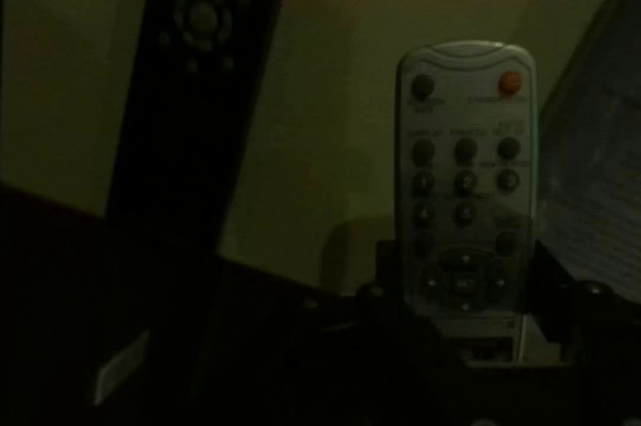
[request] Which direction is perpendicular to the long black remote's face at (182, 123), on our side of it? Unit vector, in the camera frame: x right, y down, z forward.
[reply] [-0.19, 0.32, -0.93]
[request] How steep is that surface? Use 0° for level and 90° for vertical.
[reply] 7 degrees
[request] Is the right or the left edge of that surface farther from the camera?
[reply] The left edge
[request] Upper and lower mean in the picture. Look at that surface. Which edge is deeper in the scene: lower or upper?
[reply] The lower edge
